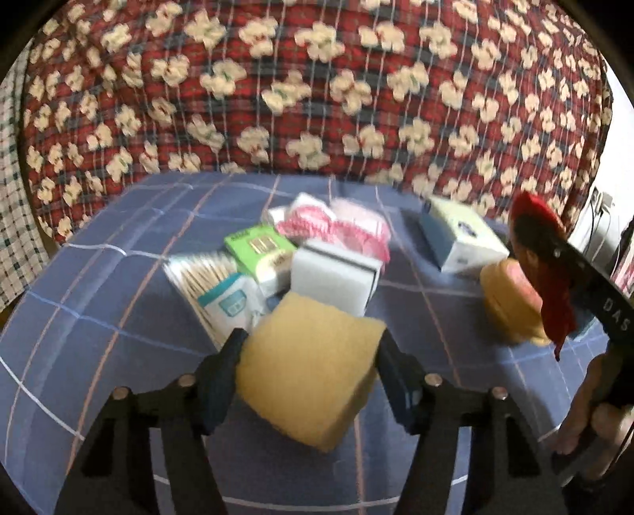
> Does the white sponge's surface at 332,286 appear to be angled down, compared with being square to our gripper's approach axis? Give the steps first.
Normal (right, down, forward): x=-0.29, y=0.45, z=-0.85
Fingers: x=-0.04, y=-0.21, z=0.98
Result: Yep
